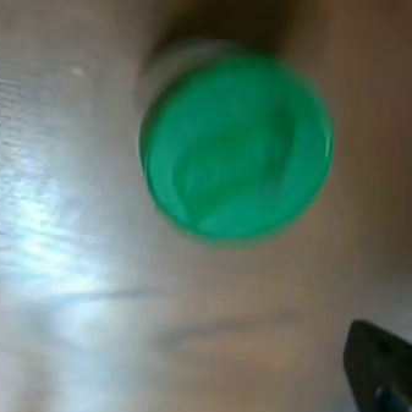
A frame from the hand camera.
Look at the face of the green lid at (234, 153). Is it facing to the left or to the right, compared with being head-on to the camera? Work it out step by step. Normal (right, down, forward): [0.19, 0.36, -0.91]
Result: right
